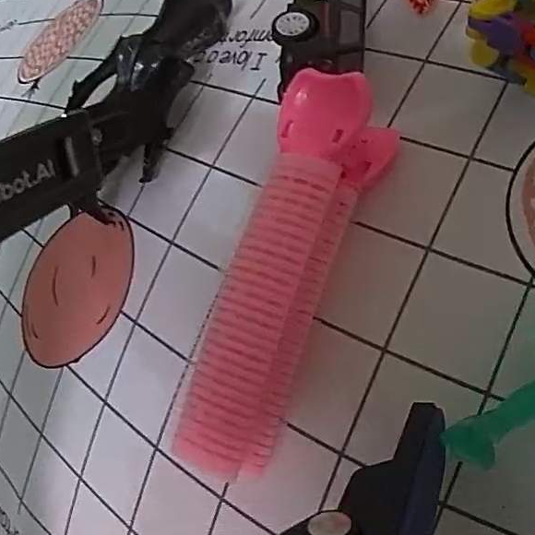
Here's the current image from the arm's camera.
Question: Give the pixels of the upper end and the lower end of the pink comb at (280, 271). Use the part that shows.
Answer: (360, 74) and (219, 475)

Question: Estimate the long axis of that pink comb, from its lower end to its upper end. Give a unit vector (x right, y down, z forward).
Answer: x=0.34, y=-0.93, z=0.12

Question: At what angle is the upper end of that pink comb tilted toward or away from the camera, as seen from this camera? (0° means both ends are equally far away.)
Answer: 8° away

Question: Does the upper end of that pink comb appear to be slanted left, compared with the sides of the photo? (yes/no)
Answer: no

